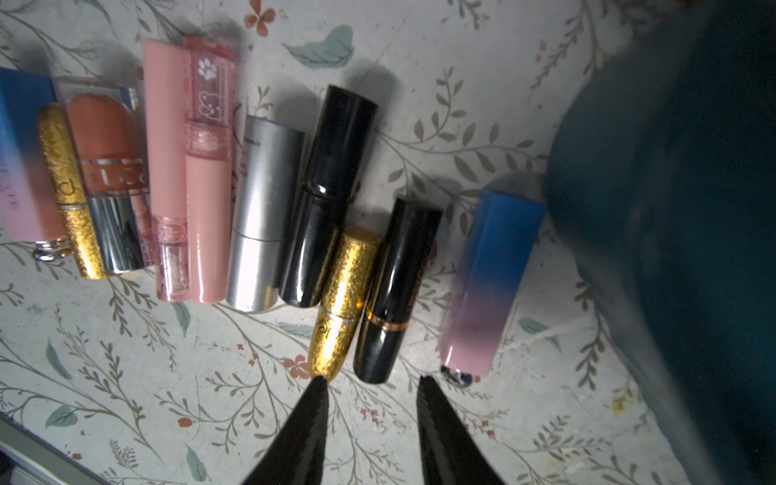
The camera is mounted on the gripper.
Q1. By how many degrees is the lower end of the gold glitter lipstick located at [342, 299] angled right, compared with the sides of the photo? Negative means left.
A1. -17

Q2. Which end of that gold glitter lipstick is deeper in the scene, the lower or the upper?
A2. Lower

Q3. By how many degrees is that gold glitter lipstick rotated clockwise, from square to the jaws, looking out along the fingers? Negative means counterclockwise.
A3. 18

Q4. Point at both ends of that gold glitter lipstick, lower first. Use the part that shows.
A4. [318, 379] and [364, 229]

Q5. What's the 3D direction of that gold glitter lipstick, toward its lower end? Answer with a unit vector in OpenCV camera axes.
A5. (-0.32, 0.91, 0.27)

